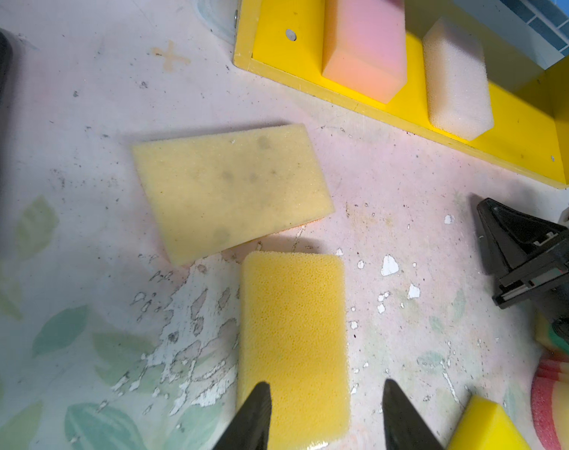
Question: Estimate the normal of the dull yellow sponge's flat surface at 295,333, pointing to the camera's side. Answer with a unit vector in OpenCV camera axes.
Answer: x=0.28, y=-0.24, z=-0.93

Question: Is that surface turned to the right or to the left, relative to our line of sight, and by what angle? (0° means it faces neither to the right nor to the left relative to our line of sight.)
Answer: Right by 19 degrees

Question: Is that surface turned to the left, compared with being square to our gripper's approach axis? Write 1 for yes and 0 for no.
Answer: 0

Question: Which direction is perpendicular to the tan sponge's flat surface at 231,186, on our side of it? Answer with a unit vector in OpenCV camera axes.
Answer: x=0.28, y=-0.23, z=-0.93

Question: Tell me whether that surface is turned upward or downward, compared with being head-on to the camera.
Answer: Up

